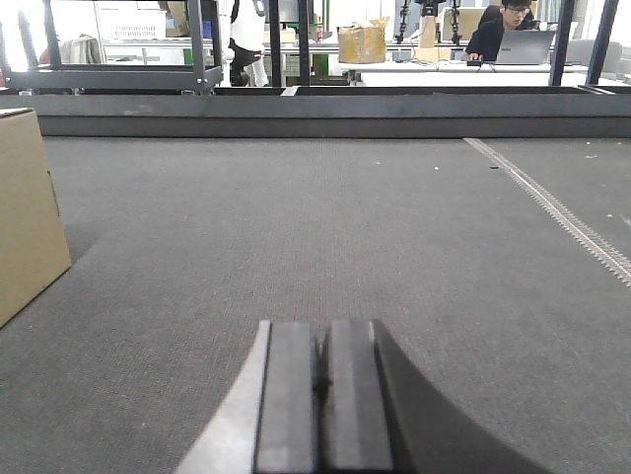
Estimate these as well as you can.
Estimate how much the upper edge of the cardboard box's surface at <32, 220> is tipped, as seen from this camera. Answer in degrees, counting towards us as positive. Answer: -1
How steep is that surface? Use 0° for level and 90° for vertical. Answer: 88 degrees
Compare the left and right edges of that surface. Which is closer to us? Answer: Left
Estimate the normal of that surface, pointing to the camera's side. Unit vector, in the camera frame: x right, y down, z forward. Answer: [1.00, -0.01, -0.09]
